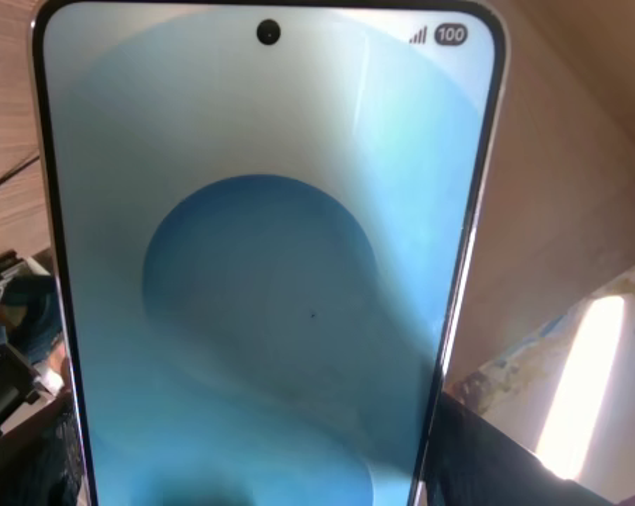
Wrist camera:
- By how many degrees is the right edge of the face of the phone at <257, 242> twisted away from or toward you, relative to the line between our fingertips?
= 1° toward me
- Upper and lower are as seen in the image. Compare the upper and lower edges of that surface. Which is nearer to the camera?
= The upper edge
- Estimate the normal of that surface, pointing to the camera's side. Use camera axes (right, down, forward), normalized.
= [0.12, 0.34, -0.93]
